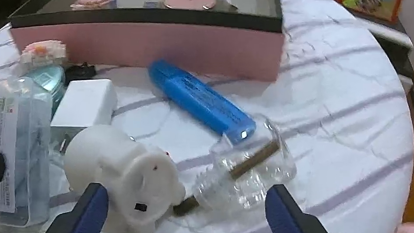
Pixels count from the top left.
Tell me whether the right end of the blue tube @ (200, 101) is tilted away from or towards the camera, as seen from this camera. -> towards
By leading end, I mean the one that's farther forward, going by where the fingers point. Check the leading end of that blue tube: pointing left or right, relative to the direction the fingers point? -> left
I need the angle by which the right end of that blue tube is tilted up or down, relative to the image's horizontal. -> 36 deg down
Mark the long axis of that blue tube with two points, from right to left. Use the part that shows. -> (250, 138) and (150, 65)
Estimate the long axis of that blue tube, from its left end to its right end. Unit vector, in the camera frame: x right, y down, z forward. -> x=0.71, y=0.54, z=-0.46
